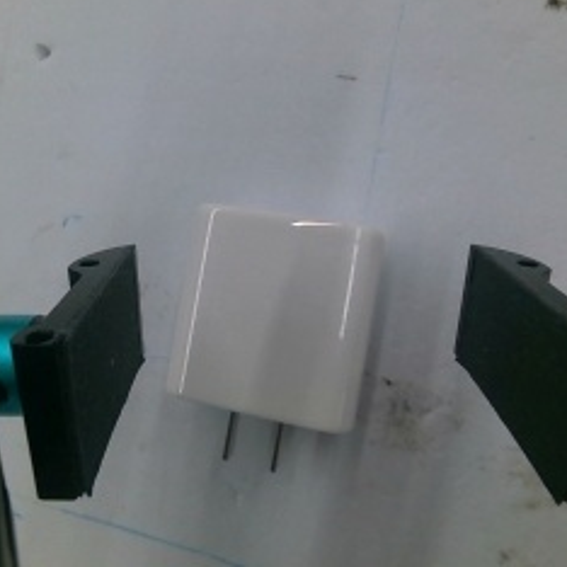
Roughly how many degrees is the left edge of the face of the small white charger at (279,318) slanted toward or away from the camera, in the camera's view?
away from the camera by 11°

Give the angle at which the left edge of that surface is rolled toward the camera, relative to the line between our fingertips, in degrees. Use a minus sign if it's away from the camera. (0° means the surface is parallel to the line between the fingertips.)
-13

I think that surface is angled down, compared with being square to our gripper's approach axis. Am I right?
no

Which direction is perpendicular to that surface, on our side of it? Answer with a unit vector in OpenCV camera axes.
(-0.18, -0.04, -0.98)

